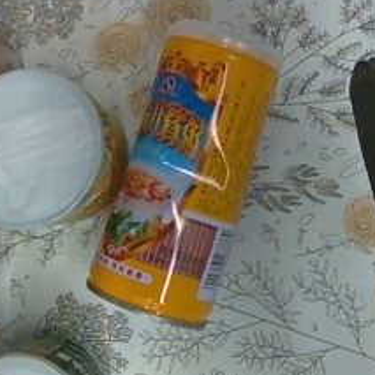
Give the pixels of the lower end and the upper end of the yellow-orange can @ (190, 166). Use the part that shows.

(148, 315) and (228, 28)

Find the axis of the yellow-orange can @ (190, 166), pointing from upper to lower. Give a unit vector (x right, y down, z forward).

x=-0.28, y=0.96, z=0.01

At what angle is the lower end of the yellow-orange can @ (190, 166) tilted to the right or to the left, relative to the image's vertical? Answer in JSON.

{"direction": "left", "degrees": 16}

